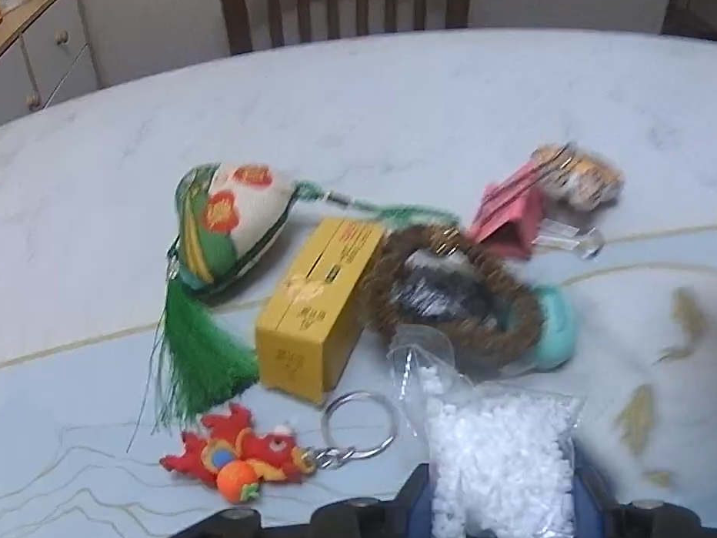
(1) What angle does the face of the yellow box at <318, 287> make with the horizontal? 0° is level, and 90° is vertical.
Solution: 2°
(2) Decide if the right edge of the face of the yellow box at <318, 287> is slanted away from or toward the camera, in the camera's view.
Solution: Toward
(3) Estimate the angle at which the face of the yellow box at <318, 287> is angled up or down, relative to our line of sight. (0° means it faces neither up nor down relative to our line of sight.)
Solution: Up by 45°
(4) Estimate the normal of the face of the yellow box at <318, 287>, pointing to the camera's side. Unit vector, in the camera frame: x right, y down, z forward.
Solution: x=-0.07, y=-0.73, z=-0.68
